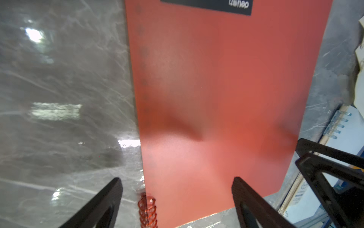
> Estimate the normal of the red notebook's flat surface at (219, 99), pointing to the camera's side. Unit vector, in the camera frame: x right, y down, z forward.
x=0.35, y=0.35, z=-0.87
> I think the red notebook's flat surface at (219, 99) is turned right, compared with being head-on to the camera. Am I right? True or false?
true
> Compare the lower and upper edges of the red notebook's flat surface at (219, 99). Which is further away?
lower
